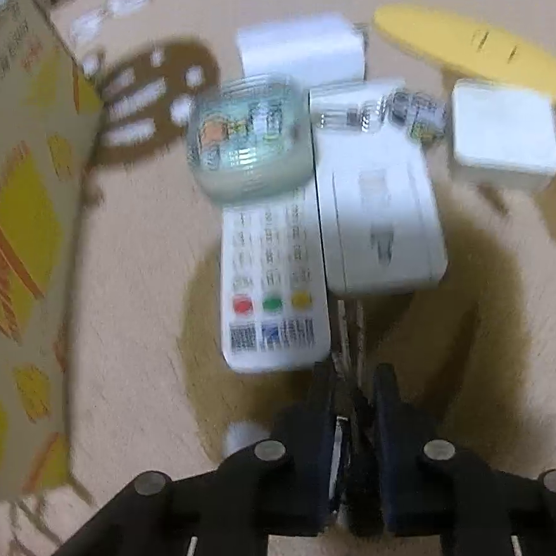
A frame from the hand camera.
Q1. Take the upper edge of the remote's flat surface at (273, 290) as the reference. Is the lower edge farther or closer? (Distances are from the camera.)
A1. closer

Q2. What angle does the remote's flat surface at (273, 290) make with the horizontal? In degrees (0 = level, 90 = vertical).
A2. 5 deg

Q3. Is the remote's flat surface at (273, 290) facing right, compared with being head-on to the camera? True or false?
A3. false

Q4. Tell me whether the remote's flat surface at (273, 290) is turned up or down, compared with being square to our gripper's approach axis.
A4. up

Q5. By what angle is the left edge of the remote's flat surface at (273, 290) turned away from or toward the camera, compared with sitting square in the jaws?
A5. away from the camera by 1 deg

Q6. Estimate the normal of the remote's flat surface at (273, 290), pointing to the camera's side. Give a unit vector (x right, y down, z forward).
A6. (-0.18, -0.37, -0.91)

